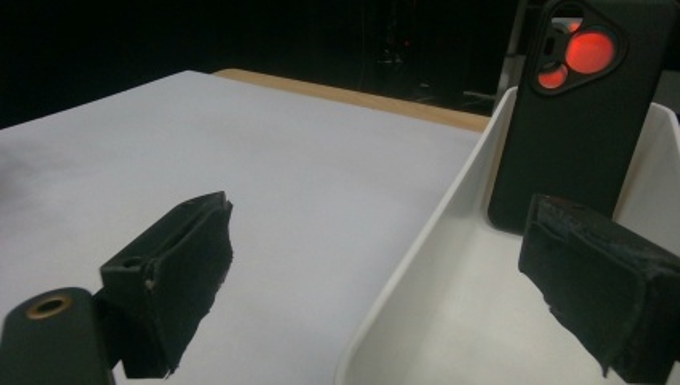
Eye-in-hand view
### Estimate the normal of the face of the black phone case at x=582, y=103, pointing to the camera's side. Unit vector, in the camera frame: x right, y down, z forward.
(-0.34, 0.19, -0.92)

